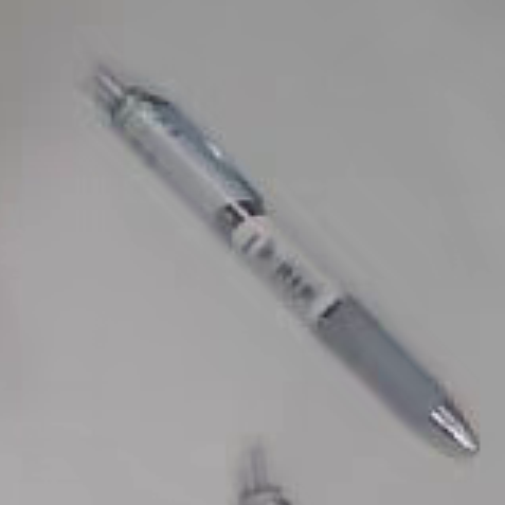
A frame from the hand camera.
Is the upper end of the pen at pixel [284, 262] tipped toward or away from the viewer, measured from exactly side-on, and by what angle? away by 7°
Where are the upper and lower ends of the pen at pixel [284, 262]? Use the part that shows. [100, 67] and [470, 456]
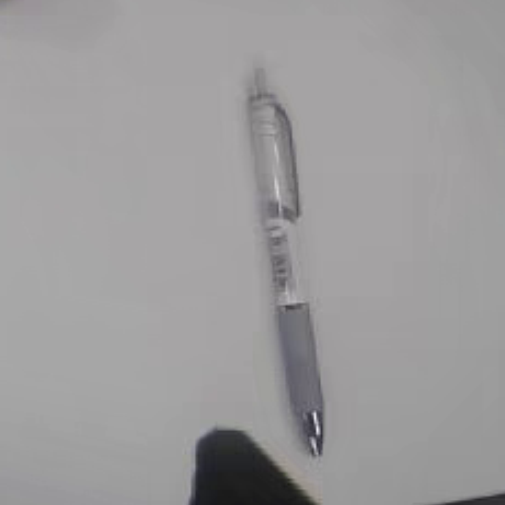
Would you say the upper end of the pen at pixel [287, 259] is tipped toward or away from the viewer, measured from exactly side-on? away
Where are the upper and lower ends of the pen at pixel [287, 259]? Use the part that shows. [263, 68] and [312, 456]
